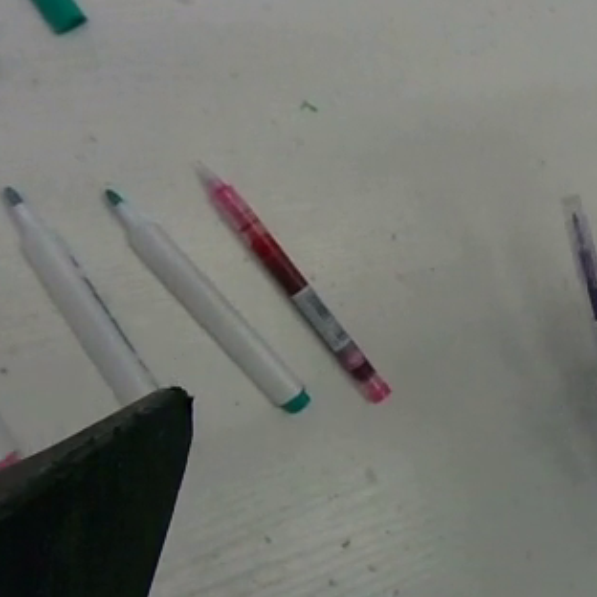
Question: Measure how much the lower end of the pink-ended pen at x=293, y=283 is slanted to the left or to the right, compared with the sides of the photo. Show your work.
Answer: Ends: lower x=383, y=399; upper x=199, y=162
Result: Right by 38°

